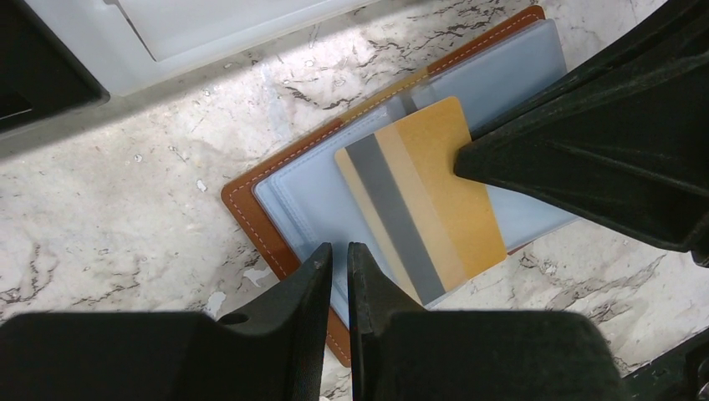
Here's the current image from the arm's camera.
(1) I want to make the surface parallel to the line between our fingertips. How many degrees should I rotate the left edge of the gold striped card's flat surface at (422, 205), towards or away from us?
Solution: Turn it away from us by 10 deg
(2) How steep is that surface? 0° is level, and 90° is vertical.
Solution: 10 deg
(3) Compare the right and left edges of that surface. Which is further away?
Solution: The right edge
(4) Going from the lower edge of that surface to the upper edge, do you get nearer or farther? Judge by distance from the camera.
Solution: Nearer
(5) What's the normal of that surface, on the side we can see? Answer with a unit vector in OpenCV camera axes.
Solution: (0.17, 0.31, -0.93)
